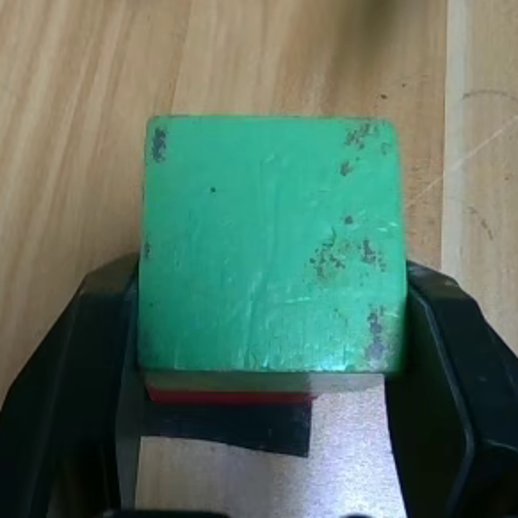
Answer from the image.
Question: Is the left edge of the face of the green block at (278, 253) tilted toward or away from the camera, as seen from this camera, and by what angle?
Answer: toward by 6 degrees

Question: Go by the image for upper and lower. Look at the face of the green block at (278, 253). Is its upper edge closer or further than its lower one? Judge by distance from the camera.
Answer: further

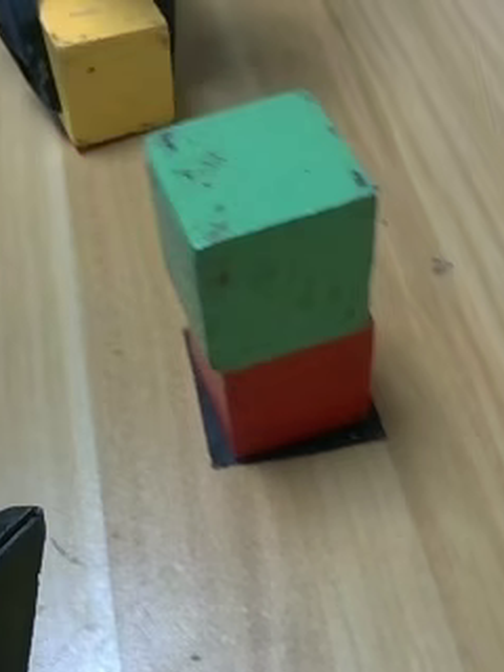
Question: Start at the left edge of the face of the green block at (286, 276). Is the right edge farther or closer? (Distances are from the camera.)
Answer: farther

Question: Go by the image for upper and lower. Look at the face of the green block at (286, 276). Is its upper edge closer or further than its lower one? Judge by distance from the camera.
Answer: closer

